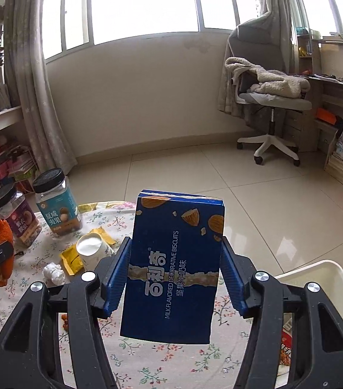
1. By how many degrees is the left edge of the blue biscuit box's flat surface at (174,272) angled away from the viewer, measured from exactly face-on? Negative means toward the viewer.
1
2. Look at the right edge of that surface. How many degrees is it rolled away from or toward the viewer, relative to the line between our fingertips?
1 degree toward
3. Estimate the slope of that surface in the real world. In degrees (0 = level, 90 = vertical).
39 degrees
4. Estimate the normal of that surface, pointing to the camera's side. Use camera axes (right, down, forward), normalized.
[-0.03, -0.29, -0.96]
